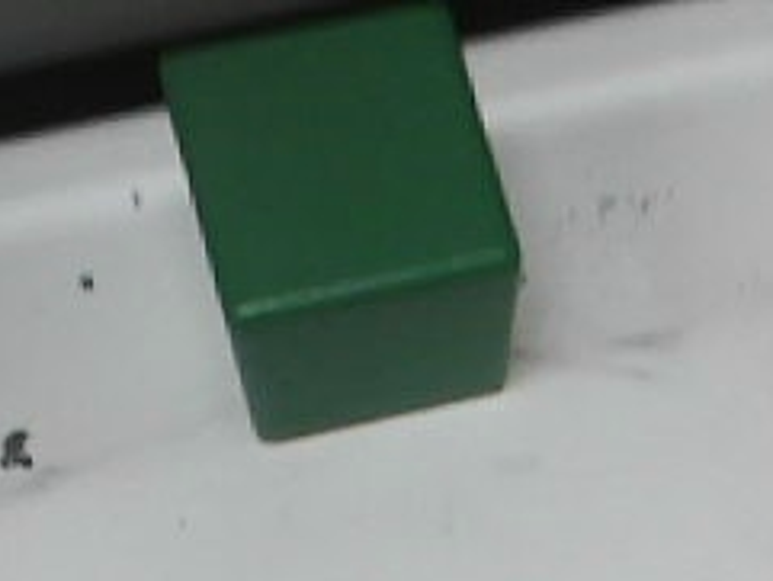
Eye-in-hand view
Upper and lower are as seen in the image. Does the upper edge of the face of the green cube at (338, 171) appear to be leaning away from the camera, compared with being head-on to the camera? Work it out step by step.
Normal (right, down, forward): x=-0.03, y=-0.42, z=-0.91
Result: Yes.
